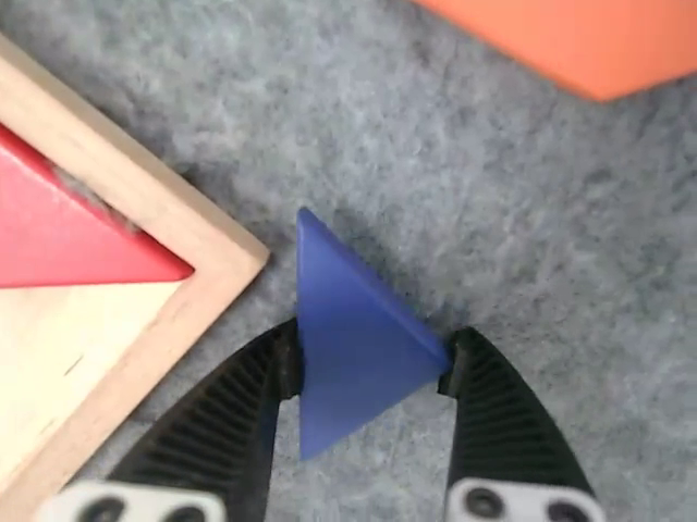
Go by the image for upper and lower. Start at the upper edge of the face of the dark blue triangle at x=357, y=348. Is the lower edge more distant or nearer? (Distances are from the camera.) More distant
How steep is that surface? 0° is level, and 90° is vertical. 7 degrees
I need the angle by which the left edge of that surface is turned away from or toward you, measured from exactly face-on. Away from me by 3 degrees
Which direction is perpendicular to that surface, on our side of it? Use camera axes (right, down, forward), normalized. x=-0.06, y=0.46, z=-0.89
